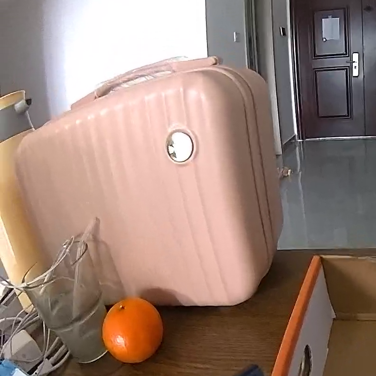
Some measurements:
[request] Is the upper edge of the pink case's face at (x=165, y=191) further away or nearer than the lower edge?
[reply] nearer
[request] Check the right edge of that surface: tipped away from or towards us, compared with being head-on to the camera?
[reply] towards
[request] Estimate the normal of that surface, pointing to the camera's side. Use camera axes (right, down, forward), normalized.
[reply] (-0.41, 0.37, -0.84)
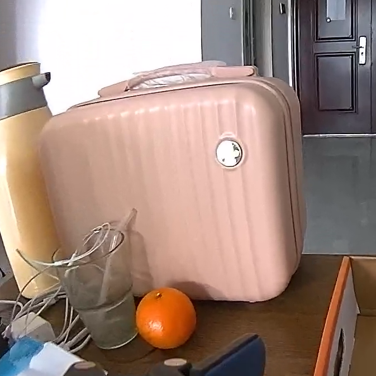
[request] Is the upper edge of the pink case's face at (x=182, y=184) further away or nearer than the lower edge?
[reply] nearer
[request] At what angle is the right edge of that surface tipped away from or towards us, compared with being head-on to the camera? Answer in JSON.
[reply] {"direction": "towards", "degrees": 25}
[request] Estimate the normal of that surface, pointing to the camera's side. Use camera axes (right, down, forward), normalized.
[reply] (-0.38, 0.34, -0.86)
